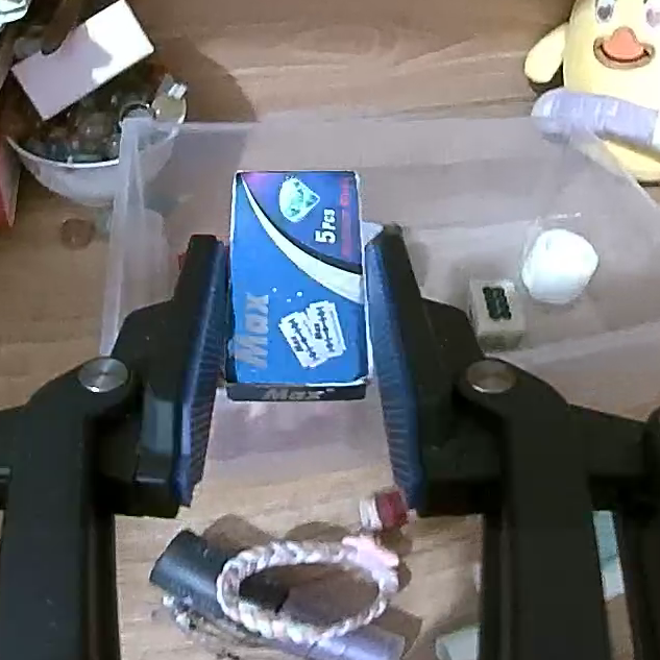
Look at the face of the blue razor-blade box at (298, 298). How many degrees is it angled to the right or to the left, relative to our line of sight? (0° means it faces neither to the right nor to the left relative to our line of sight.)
Right by 3°

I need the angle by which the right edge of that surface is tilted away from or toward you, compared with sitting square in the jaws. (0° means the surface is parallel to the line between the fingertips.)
Away by 2°

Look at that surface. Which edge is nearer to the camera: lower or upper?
Lower

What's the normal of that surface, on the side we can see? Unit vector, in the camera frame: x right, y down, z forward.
(0.09, -0.24, -0.97)

